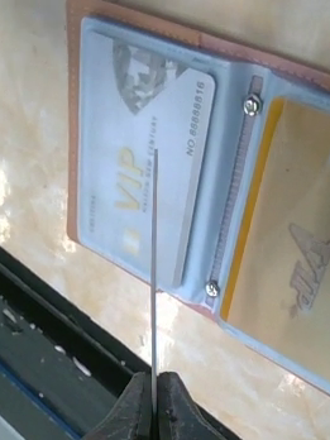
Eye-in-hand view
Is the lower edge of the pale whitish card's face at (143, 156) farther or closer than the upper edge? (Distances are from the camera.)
farther
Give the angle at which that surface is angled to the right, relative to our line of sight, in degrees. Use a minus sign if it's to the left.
-41
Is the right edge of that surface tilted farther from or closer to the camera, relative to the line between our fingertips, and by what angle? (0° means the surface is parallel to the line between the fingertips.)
closer by 37°
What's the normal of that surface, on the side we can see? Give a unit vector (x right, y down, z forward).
[-0.60, 0.35, -0.72]
